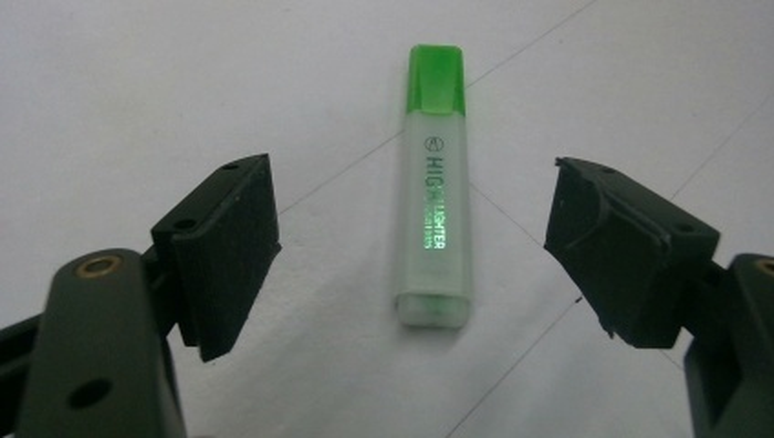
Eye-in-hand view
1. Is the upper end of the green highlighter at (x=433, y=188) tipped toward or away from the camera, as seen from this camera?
Away from the camera.
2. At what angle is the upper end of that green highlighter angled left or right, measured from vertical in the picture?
0°.
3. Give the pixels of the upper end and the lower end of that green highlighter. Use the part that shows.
(x=433, y=43) and (x=433, y=326)
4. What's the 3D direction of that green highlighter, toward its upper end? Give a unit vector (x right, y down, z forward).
(0.05, -0.89, 0.45)
